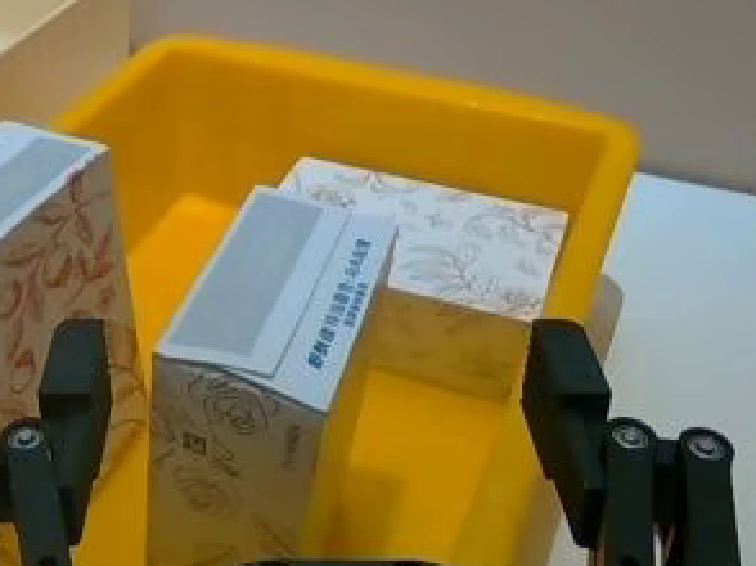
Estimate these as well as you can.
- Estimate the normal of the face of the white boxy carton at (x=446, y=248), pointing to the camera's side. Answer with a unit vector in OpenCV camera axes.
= [0.05, -0.77, -0.64]
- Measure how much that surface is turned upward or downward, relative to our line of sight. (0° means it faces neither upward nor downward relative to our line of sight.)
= Up by 53 deg.
